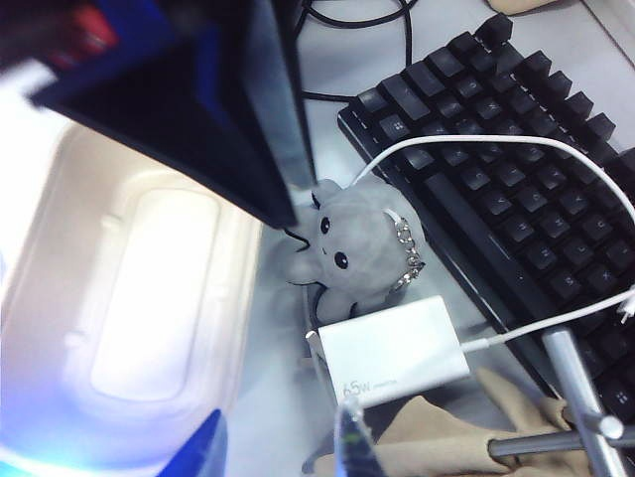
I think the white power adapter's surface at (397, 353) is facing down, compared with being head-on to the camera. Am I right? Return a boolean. false
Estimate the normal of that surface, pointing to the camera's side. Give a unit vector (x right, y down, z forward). (-0.04, -0.39, -0.92)
